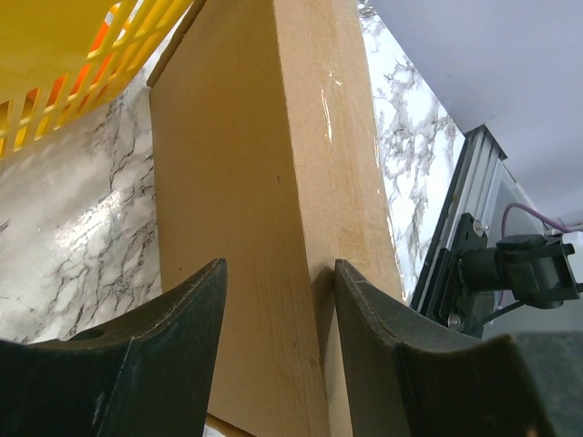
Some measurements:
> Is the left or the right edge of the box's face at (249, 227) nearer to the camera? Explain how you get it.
Normal (right, down, forward): [-0.79, 0.00, -0.61]
Result: Right.
